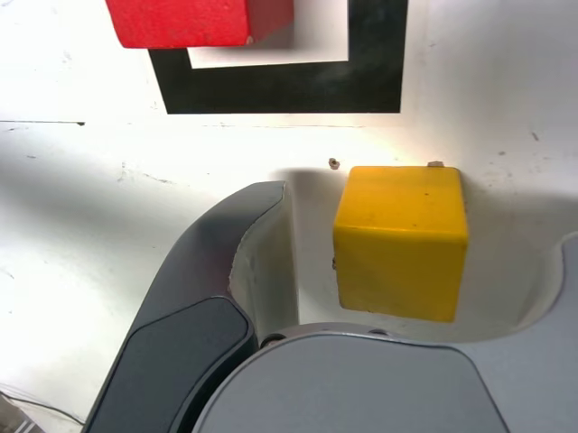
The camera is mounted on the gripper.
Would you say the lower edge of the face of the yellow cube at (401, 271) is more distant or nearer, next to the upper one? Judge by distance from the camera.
More distant

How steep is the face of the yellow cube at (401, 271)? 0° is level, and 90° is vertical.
3°

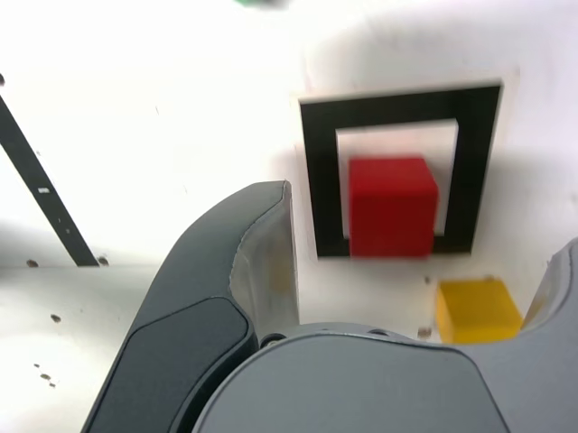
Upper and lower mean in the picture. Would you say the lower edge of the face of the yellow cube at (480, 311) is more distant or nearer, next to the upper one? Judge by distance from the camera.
Nearer

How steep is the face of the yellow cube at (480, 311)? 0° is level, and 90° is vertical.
90°

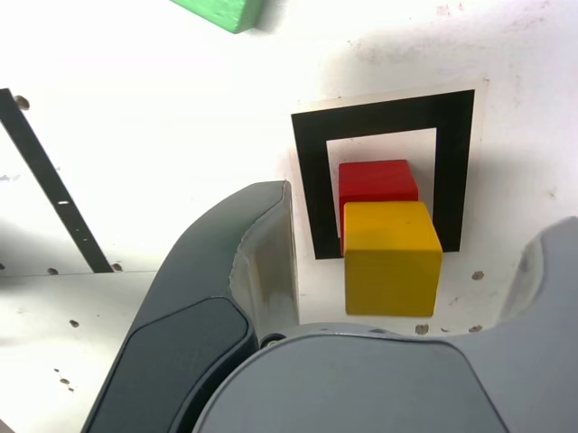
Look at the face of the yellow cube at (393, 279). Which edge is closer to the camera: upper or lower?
Upper

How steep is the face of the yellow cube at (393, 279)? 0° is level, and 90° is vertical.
3°

